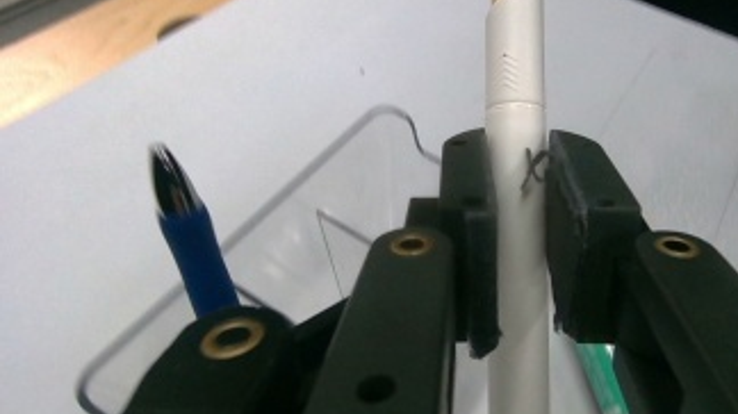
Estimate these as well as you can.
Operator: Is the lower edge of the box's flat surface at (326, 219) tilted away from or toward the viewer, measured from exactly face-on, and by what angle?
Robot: Toward by 35 deg
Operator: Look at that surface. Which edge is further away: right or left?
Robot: Left
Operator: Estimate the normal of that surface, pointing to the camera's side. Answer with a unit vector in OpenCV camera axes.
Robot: [-0.08, -0.59, -0.80]
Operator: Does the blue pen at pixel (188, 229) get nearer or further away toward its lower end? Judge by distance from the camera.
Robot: Further away
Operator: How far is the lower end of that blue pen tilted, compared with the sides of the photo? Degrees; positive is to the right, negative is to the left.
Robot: 20
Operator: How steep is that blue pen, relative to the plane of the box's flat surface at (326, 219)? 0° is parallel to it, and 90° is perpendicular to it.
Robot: 61 deg
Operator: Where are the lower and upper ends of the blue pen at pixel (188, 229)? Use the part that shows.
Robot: (218, 311) and (157, 144)
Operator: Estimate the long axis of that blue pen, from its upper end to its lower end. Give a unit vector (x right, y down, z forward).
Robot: [0.14, 0.90, 0.42]
